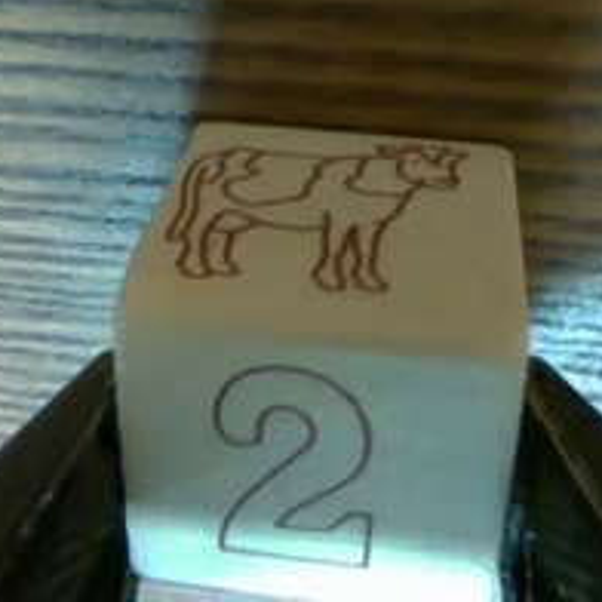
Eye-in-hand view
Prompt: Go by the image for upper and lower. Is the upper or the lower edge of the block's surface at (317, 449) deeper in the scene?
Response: The lower edge.

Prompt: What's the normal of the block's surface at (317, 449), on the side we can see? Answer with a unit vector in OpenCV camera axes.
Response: x=-0.12, y=0.57, z=-0.81

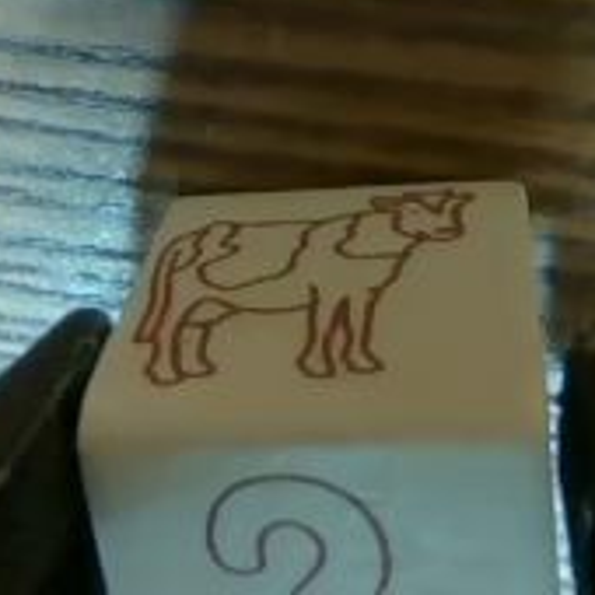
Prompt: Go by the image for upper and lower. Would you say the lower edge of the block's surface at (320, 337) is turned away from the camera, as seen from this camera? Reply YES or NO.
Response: NO

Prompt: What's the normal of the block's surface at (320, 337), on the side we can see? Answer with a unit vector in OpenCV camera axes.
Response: x=-0.13, y=-0.78, z=-0.62

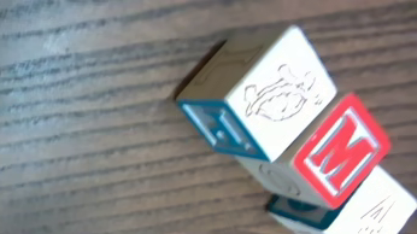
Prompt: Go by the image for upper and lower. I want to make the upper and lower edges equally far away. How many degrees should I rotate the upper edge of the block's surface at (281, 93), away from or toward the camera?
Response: Turn it 3° away from the camera.

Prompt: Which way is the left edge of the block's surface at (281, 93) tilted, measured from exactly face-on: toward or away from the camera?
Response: Toward the camera.

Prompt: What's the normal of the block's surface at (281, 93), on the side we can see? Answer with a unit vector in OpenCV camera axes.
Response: x=0.58, y=0.06, z=-0.81

